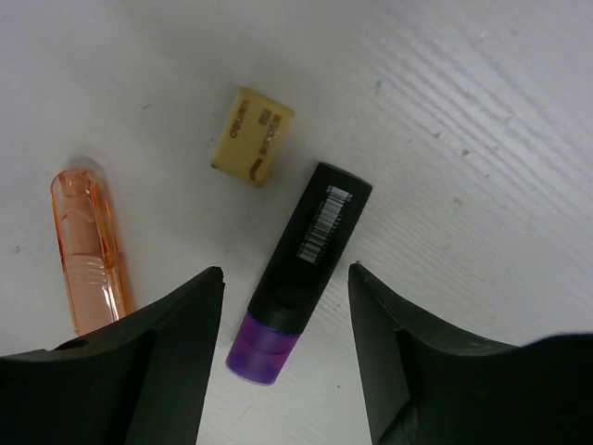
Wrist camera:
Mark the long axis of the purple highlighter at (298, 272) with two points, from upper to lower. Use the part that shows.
(347, 172) and (245, 378)
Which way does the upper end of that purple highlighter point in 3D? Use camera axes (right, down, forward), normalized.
x=0.42, y=-0.88, z=-0.22
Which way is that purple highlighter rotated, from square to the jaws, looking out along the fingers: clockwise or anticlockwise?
clockwise
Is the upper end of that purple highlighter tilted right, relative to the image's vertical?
yes
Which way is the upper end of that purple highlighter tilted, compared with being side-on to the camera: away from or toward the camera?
toward
